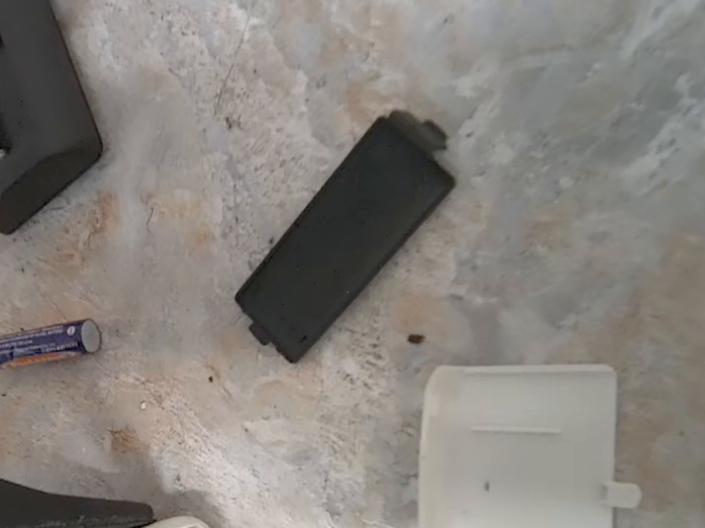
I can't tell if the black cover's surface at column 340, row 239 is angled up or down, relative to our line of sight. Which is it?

up

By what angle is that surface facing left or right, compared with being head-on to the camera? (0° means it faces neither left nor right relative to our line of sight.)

left by 18°

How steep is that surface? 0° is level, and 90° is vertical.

1°

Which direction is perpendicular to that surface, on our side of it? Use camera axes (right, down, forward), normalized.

x=-0.29, y=-0.13, z=-0.95

